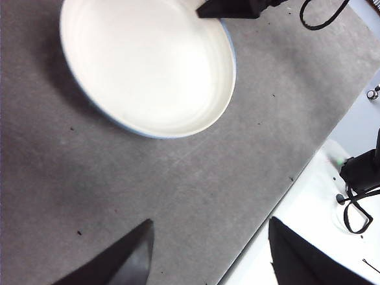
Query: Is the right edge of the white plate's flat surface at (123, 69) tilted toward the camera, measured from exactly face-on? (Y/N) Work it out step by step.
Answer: Normal (right, down, forward): x=0.38, y=-0.15, z=-0.91
Result: N
